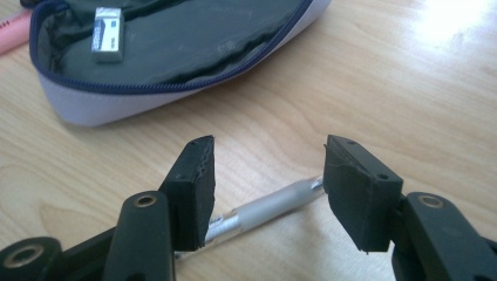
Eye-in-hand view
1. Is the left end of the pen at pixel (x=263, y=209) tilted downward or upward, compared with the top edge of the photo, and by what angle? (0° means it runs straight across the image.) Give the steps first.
Ends: left (x=201, y=236); right (x=324, y=182)
Result: 24 deg down
